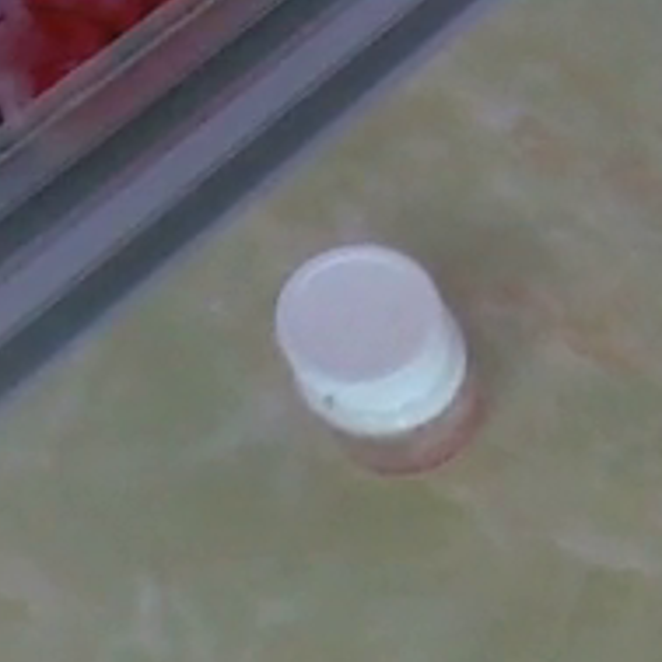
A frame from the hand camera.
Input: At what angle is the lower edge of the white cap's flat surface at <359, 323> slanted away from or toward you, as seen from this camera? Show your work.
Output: Normal (right, down, forward): [-0.18, -0.34, -0.92]
Result: Toward by 20 deg.
